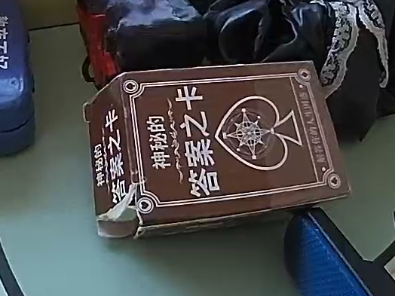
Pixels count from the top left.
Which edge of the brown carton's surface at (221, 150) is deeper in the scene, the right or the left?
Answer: the right edge
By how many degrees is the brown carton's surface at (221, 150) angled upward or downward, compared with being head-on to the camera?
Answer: 22 deg upward
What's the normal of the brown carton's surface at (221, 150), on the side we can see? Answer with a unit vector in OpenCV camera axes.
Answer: (0.18, -0.37, -0.91)
